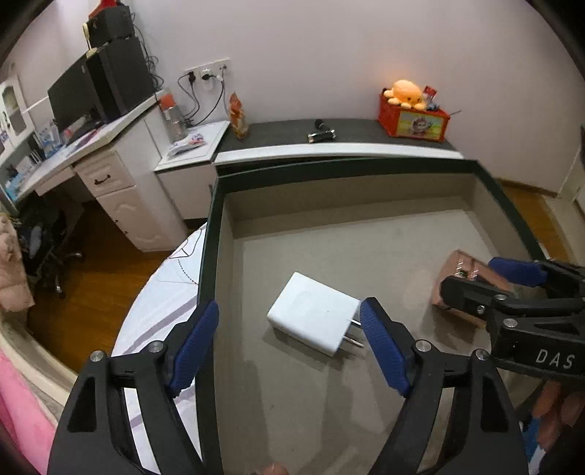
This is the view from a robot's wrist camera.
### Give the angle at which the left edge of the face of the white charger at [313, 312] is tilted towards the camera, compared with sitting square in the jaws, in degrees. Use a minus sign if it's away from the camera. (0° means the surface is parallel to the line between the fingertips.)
-8

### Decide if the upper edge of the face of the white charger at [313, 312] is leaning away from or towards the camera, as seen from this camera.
Away.

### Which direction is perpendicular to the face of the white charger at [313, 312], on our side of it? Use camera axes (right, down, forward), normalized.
(-0.10, -0.58, -0.81)

